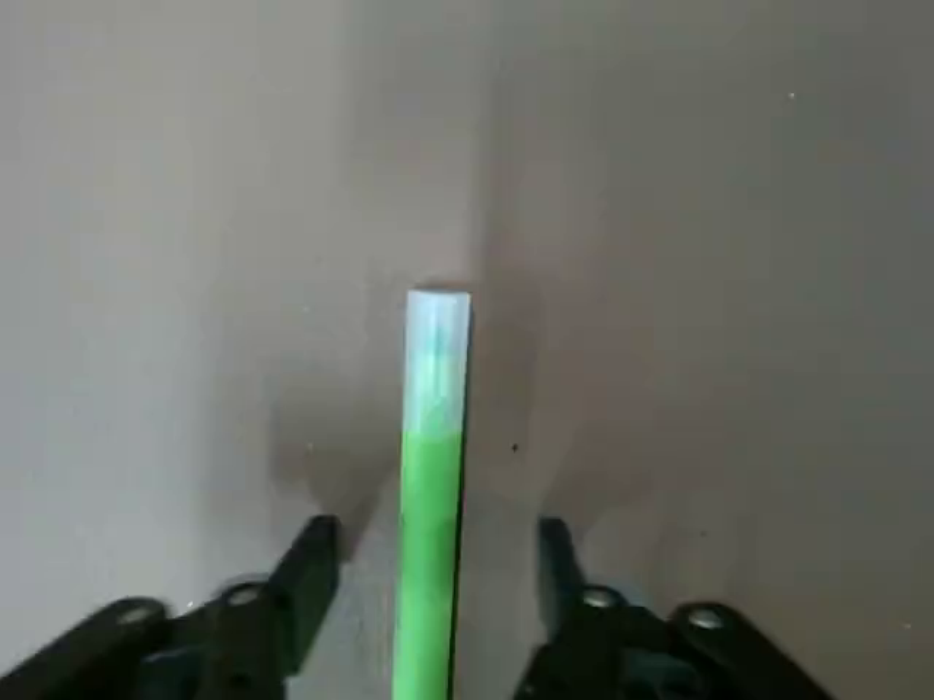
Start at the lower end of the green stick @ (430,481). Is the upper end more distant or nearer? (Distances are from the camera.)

Nearer.

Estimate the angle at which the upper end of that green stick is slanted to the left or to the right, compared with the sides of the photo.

3 deg to the right.

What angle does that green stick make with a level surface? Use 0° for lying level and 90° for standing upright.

1 deg.

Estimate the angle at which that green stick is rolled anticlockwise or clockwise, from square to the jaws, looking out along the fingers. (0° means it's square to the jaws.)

3 deg clockwise.

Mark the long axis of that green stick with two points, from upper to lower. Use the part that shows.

(438,291) and (420,699)

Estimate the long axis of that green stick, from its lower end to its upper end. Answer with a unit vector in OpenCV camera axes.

[0.05, -0.99, -0.14]

